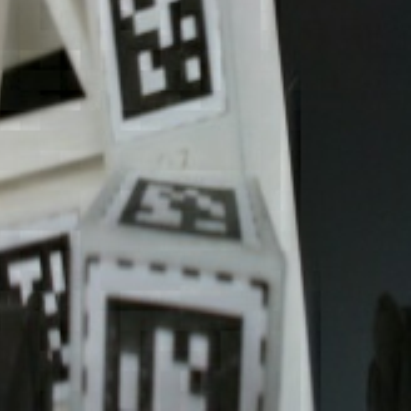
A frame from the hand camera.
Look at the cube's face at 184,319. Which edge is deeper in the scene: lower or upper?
lower
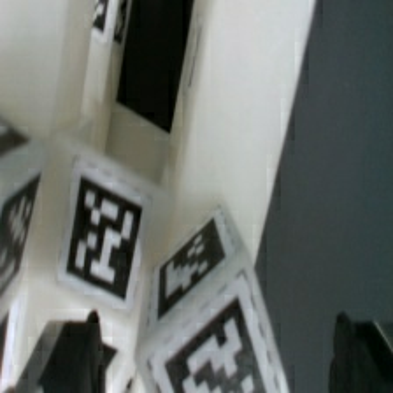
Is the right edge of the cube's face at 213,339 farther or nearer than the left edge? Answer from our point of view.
farther
